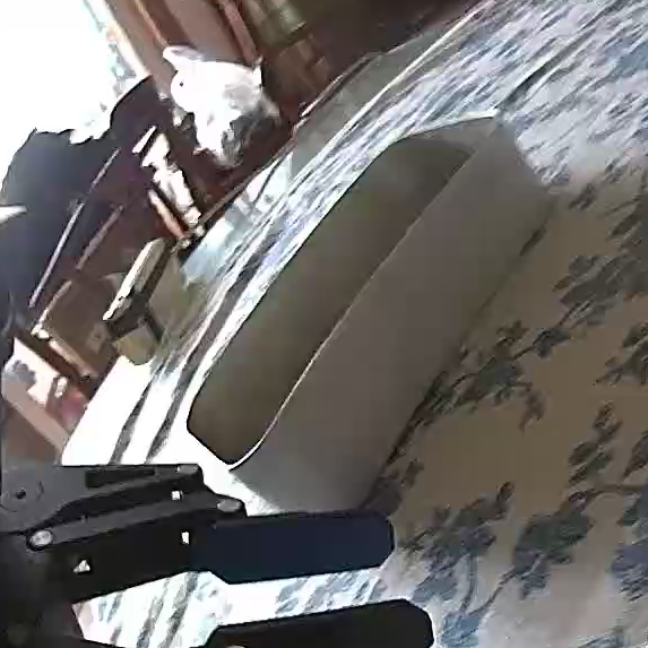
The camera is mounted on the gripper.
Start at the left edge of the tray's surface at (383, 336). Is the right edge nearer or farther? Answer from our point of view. Farther.
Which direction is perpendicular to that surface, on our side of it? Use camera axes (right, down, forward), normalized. x=0.43, y=0.06, z=-0.90
